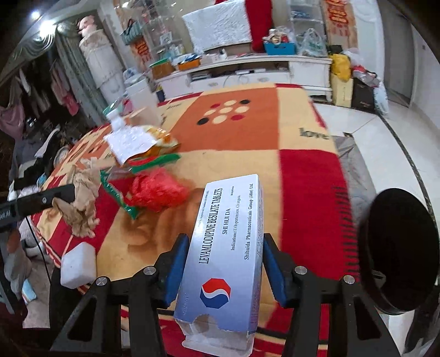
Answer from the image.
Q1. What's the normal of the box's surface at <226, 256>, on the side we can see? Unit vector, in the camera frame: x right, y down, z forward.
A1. [-0.32, -0.71, -0.63]

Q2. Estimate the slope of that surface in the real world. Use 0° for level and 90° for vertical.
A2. 7°

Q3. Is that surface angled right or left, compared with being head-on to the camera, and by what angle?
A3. left by 18°

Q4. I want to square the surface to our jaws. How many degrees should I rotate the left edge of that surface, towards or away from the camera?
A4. turn it towards the camera by 19°

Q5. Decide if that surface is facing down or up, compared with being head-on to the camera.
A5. up

